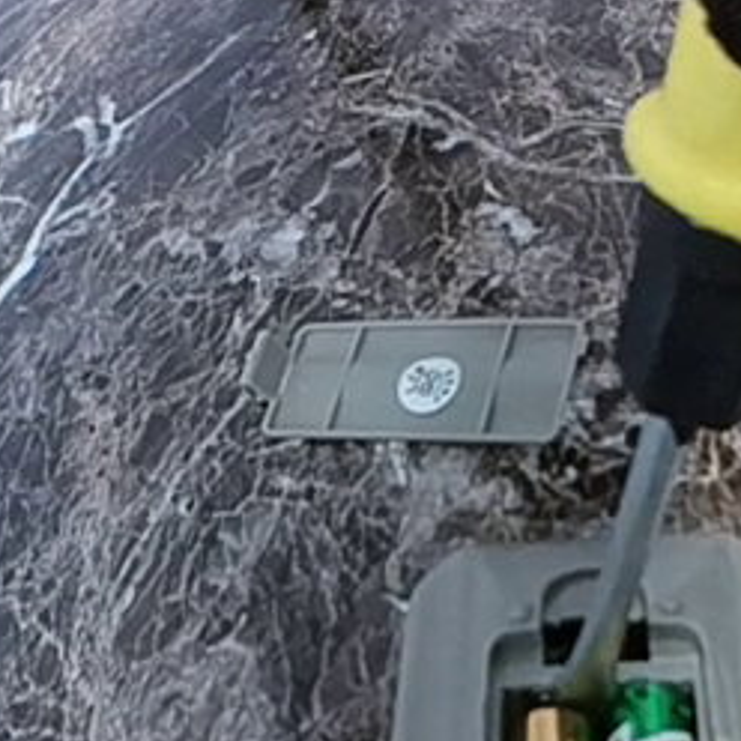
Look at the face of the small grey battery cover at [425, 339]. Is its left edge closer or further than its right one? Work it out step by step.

Normal (right, down, forward): x=-0.39, y=-0.56, z=-0.73
Result: further

